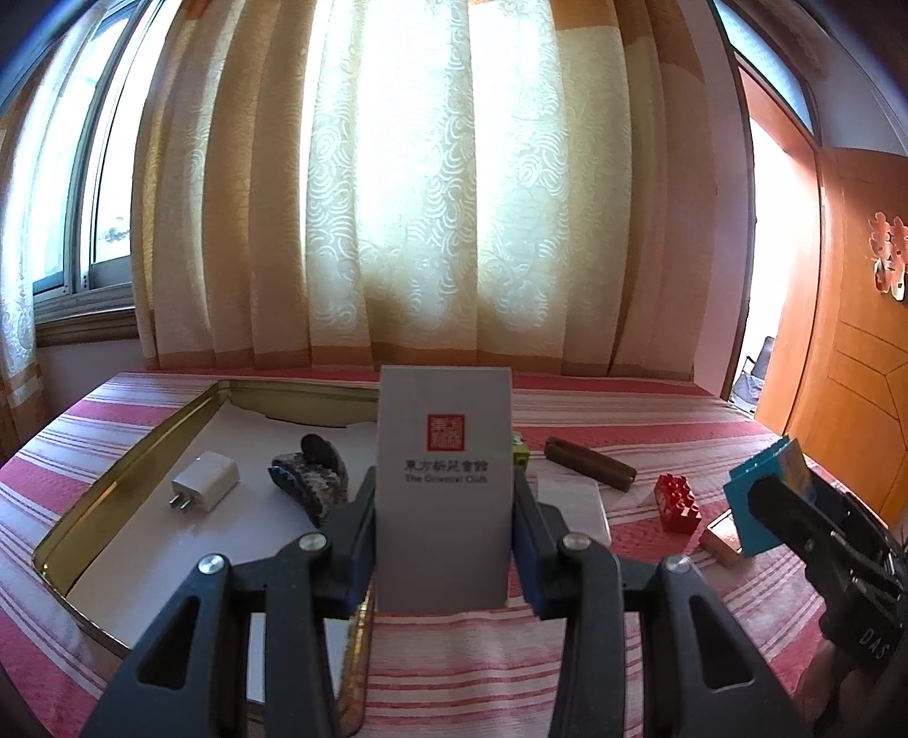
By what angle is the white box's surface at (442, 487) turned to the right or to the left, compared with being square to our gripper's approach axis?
2° right
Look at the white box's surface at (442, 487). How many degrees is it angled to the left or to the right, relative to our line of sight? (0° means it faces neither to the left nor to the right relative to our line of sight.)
2° right
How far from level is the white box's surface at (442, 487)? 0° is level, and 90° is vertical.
57°
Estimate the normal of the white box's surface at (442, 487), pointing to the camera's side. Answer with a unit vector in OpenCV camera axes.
x=0.07, y=-0.24, z=-0.97
